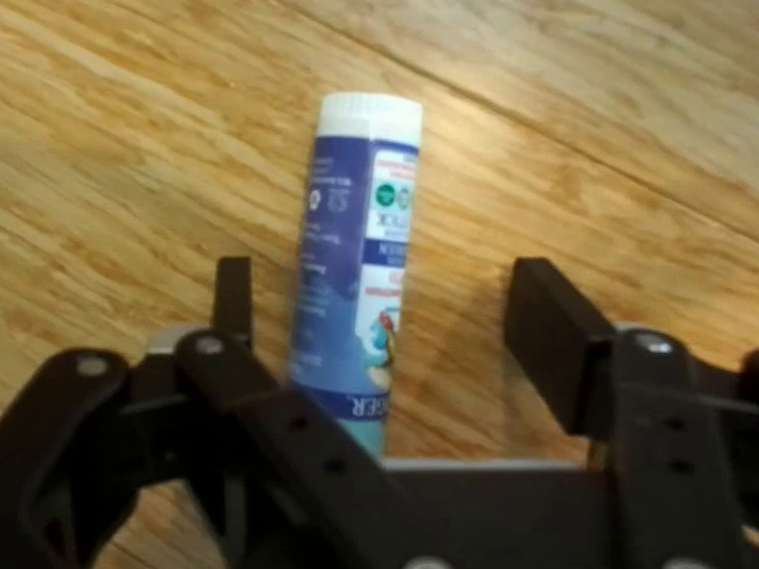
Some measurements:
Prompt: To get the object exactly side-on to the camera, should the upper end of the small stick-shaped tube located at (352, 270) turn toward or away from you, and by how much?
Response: turn it away from me by 7 deg

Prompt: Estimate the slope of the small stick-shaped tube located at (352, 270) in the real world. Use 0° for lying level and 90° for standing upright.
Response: 3 deg

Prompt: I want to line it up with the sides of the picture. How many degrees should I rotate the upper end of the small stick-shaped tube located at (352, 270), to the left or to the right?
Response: turn it to the left by 6 deg

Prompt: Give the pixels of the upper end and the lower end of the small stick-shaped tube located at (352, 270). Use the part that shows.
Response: (371, 93) and (333, 451)

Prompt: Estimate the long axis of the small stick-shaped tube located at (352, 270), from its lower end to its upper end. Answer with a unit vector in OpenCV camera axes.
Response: [0.11, -0.99, -0.12]

